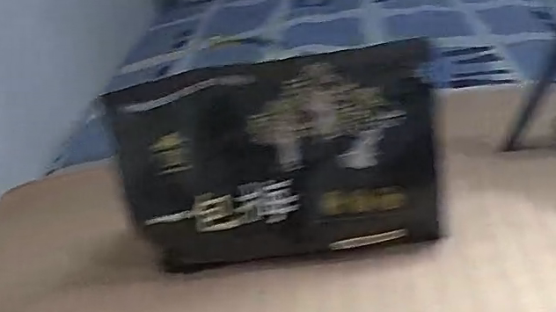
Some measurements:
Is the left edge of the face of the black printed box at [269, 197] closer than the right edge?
Nope.

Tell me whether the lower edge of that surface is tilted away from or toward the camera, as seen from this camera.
Away.

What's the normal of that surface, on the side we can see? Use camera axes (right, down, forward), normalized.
x=-0.20, y=0.35, z=-0.91

